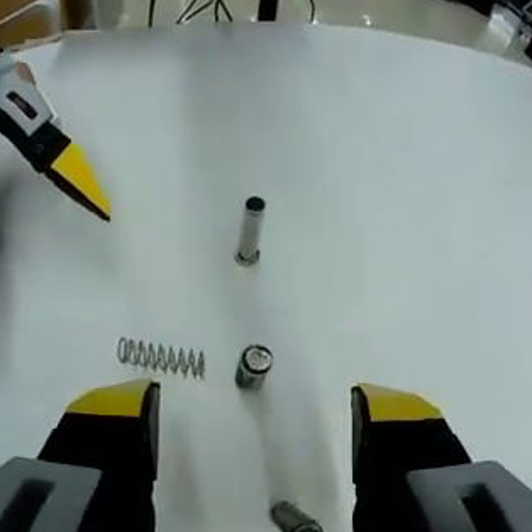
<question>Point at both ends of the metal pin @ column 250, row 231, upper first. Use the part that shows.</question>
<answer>column 256, row 197 and column 245, row 265</answer>
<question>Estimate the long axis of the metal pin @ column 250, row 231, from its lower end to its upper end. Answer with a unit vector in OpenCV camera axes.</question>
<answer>[0.12, -0.48, -0.87]</answer>
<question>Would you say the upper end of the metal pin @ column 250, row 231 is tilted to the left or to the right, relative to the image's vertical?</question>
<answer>right</answer>
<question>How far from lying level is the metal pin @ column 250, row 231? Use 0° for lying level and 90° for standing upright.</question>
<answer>89 degrees</answer>
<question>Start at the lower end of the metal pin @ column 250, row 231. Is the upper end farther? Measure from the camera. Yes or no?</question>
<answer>no</answer>
